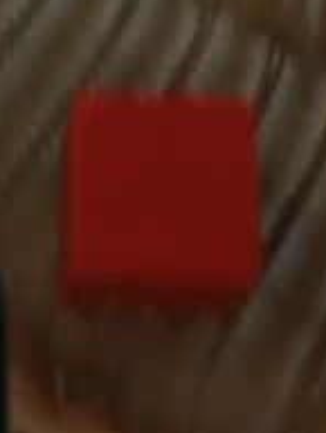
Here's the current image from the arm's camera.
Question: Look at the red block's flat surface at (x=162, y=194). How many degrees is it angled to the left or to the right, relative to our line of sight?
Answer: right by 7 deg

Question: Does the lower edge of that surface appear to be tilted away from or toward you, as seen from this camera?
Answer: toward

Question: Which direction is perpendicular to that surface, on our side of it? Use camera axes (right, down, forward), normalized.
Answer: x=0.11, y=-0.31, z=-0.95

